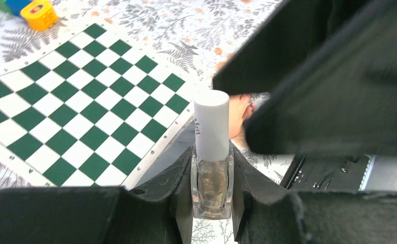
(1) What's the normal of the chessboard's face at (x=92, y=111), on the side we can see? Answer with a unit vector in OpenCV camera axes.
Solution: x=0.11, y=-0.44, z=-0.89
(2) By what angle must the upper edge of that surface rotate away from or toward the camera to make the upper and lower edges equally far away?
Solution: turn it 30° toward the camera
